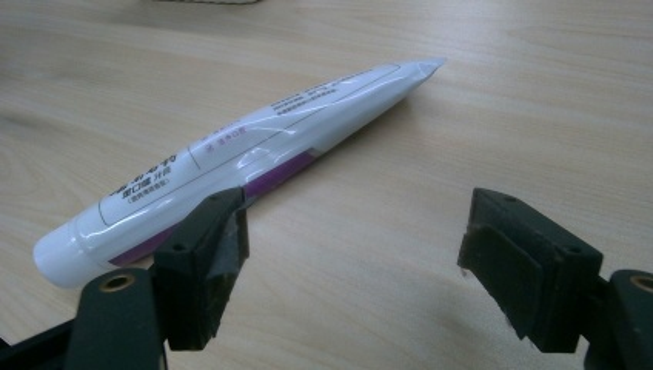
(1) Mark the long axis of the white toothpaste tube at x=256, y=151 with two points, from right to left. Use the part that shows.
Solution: x=440, y=54 and x=38, y=267
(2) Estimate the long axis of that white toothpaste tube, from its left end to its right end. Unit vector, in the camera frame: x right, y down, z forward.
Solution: [0.87, -0.48, 0.12]
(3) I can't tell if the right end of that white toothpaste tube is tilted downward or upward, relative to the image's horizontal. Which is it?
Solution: Up.
